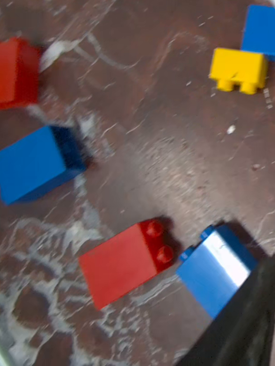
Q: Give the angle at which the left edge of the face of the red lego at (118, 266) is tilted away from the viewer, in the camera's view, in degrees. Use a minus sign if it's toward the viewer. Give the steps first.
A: Normal (right, down, forward): x=-0.56, y=0.04, z=-0.83
Result: 36
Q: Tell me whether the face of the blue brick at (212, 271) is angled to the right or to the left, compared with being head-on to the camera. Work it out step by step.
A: Normal (right, down, forward): x=-0.55, y=0.02, z=-0.83
Result: to the left
